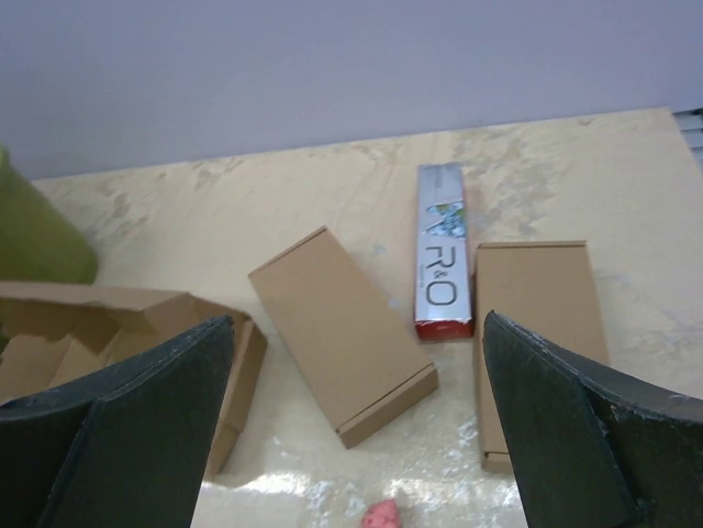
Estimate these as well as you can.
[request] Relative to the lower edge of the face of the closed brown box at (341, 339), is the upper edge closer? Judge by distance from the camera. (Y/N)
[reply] N
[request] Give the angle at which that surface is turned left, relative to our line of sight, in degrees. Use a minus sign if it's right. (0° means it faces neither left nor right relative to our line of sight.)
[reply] 15
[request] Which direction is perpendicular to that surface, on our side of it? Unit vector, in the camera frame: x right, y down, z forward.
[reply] x=-0.22, y=-0.53, z=-0.82
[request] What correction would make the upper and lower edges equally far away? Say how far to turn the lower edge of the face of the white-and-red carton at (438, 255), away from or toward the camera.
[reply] Turn it 34° away from the camera
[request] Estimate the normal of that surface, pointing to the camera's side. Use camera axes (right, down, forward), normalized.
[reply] x=-0.21, y=-0.54, z=-0.82
